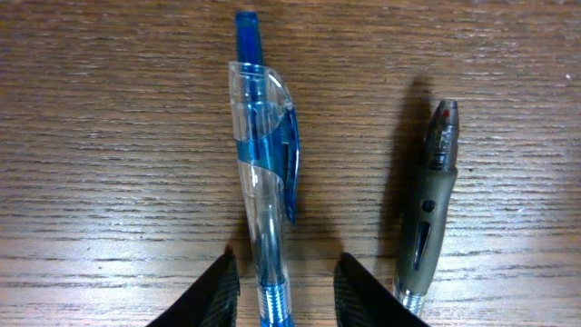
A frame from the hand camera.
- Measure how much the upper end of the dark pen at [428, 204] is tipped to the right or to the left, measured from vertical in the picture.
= To the right by 12 degrees
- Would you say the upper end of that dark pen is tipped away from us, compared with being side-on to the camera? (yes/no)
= No
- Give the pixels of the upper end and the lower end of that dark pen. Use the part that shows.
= [449, 100] and [406, 311]
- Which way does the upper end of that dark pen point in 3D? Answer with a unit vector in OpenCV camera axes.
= x=0.04, y=-0.95, z=-0.30
